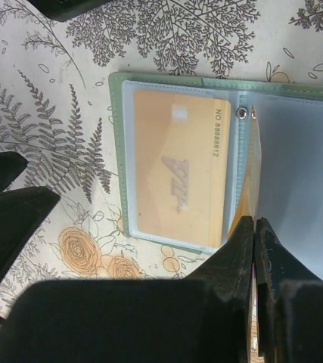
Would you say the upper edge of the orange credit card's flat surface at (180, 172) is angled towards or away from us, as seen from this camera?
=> towards us
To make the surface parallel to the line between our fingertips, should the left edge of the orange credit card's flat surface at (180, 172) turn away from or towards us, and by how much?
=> turn it towards us by 20 deg
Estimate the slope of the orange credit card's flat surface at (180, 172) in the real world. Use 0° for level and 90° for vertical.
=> 2 deg
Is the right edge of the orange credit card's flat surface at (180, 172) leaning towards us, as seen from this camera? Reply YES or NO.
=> YES
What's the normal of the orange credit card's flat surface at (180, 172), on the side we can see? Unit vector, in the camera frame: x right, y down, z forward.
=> x=-0.58, y=0.28, z=-0.77
